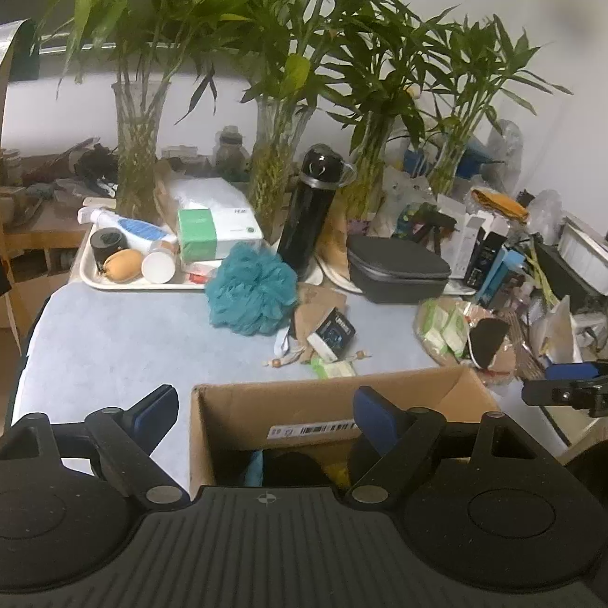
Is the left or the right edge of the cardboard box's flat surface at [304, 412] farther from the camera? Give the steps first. Normal (right, down, forward): (0.32, 0.53, -0.79)
Result: The right edge
